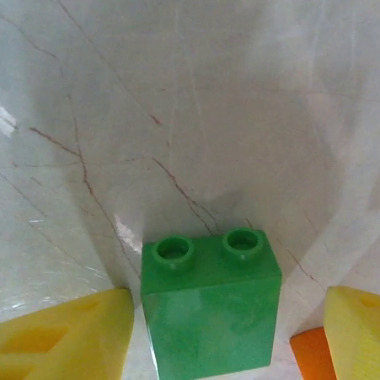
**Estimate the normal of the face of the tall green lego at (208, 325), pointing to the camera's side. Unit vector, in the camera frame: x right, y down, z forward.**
(0.10, 0.53, -0.84)

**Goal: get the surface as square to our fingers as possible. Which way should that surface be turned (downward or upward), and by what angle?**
Turn it up by 4 deg.

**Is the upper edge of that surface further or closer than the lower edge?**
Closer.

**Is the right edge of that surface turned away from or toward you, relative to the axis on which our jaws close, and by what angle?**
Away by 11 deg.

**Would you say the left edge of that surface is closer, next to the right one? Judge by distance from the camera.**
Yes.

